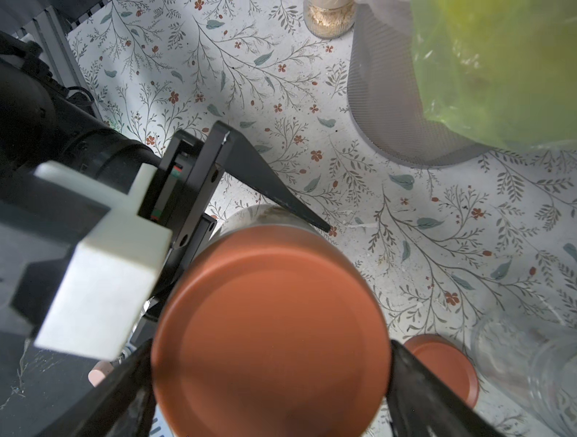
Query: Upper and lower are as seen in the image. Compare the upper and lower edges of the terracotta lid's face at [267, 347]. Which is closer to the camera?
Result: Upper
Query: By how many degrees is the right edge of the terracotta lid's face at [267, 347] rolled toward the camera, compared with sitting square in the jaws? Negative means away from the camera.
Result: -5
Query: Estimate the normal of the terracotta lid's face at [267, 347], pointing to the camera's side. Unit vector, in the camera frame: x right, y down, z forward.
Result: (0.14, 0.17, -0.97)
